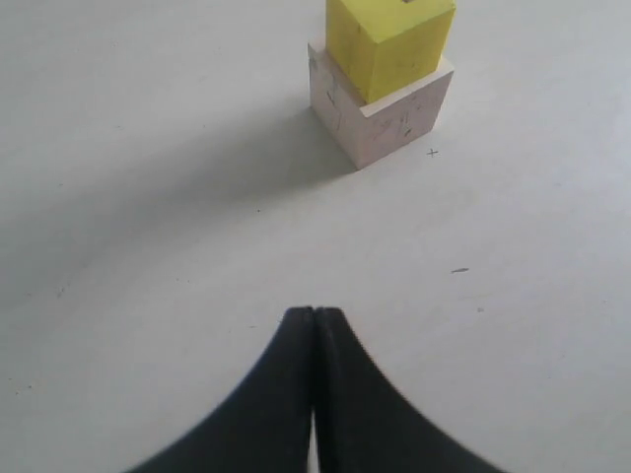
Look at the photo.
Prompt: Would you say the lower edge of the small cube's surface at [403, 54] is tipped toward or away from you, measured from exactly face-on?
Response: away

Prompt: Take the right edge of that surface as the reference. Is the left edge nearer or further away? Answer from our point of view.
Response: nearer

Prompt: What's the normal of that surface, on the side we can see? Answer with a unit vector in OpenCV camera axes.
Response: (0.47, 0.82, -0.34)

